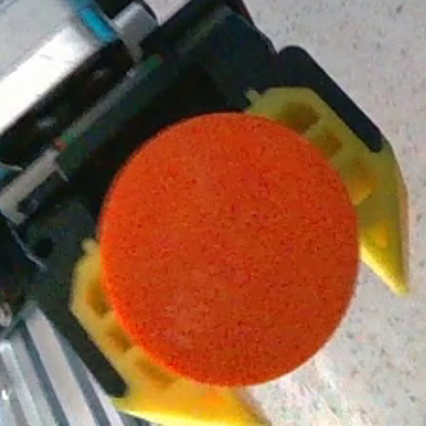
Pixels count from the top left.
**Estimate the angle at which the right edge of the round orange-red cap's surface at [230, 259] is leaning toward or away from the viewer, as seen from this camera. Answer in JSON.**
{"direction": "toward", "degrees": 4}

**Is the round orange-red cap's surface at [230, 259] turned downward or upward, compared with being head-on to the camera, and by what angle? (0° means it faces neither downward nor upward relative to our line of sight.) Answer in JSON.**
{"direction": "up", "degrees": 3}

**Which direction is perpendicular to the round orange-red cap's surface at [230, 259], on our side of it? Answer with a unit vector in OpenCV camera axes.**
[-0.08, -0.11, -0.99]

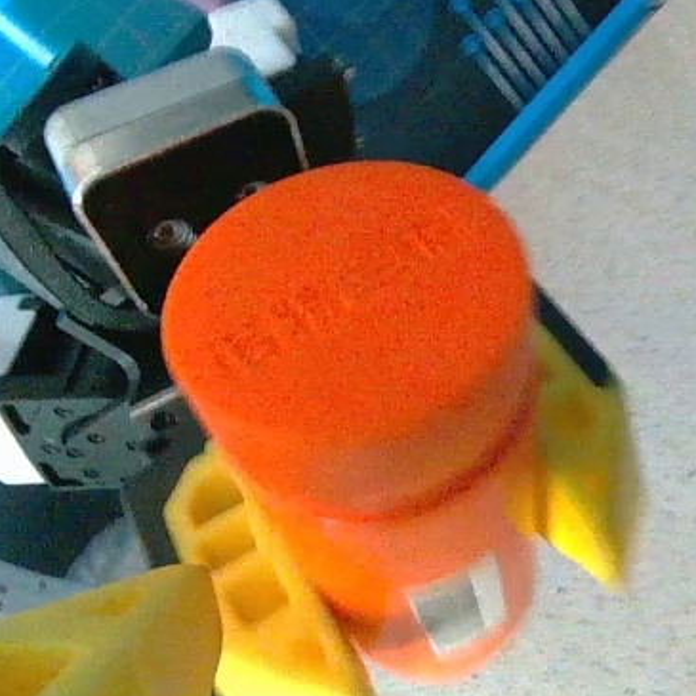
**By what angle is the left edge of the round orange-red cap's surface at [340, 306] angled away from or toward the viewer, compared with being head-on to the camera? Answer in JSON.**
{"direction": "away", "degrees": 12}

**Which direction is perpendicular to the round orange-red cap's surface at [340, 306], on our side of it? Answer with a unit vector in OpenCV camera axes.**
[-0.17, -0.54, -0.82]

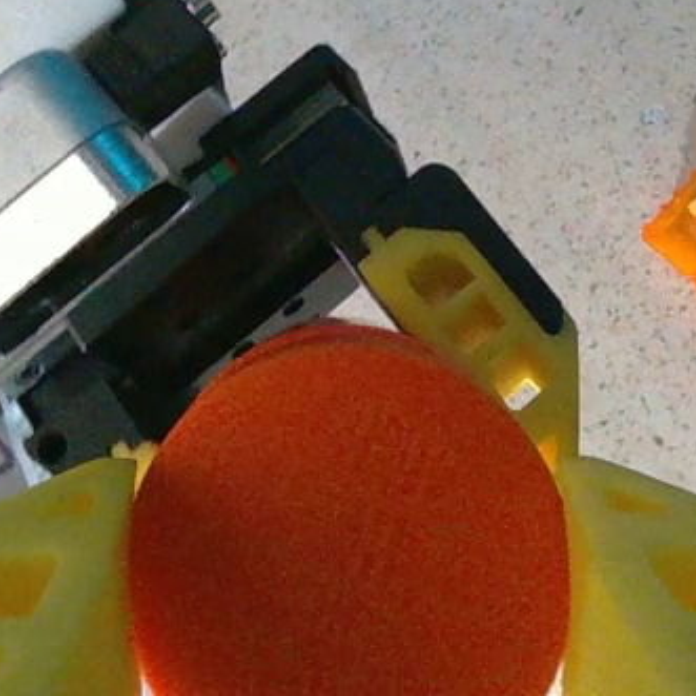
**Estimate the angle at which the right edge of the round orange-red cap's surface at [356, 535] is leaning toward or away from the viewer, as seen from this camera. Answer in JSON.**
{"direction": "away", "degrees": 2}

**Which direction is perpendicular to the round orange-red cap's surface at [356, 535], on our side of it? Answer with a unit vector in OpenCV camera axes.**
[0.02, 0.01, -1.00]

